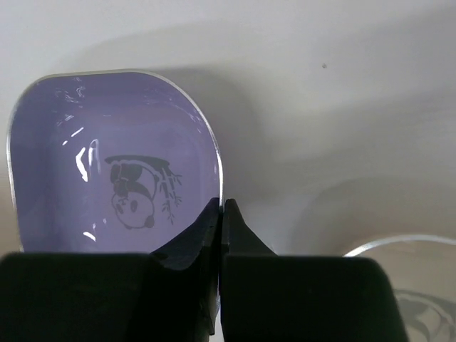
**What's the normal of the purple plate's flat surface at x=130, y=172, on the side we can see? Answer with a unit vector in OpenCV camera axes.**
(-0.19, 0.20, -0.96)

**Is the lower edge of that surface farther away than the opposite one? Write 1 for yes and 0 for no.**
1

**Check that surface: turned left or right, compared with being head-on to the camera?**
Left.

